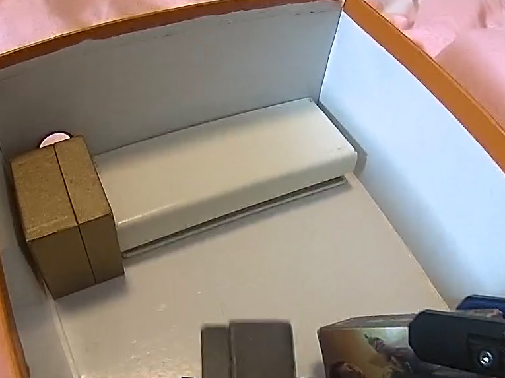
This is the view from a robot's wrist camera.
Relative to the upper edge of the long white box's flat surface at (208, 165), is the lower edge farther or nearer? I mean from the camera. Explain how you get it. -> Normal (right, down, forward): [0.15, -0.62, -0.77]
Result: Nearer.
